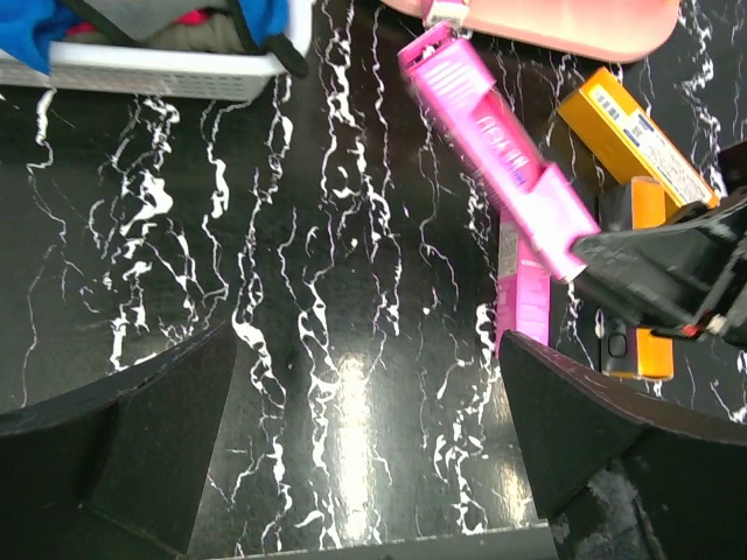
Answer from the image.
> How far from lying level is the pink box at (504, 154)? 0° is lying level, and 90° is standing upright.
1 degree.
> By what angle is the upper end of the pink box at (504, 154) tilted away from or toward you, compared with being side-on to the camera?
6 degrees away.
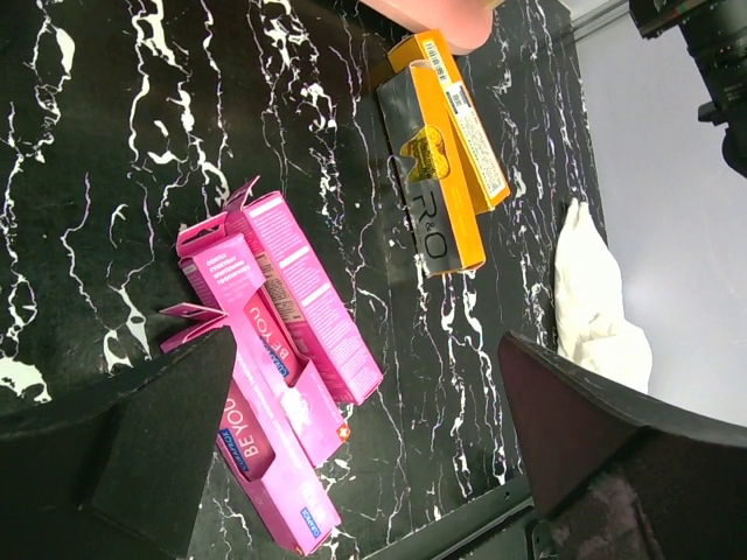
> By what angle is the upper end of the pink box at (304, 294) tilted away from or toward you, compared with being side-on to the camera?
11 degrees toward.
